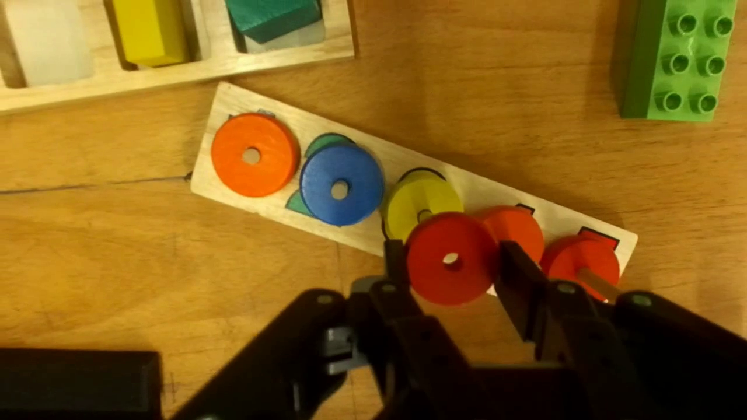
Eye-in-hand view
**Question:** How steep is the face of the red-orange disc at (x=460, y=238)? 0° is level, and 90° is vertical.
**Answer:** 3°.

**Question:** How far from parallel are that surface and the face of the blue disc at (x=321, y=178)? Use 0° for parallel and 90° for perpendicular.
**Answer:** 3°.

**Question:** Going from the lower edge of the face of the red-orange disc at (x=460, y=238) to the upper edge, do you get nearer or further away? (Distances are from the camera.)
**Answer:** Nearer.

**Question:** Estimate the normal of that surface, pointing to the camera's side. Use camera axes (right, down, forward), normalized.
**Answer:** [0.04, 0.15, -0.99]

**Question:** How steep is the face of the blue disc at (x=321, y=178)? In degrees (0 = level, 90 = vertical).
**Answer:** 1°.

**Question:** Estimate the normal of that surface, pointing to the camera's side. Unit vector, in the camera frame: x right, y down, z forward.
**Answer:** [0.05, 0.20, -0.98]

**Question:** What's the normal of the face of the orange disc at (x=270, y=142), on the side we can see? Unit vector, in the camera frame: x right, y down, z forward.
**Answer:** [0.07, 0.13, -0.99]

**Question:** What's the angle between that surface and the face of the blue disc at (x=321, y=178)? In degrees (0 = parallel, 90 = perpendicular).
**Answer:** 4°.

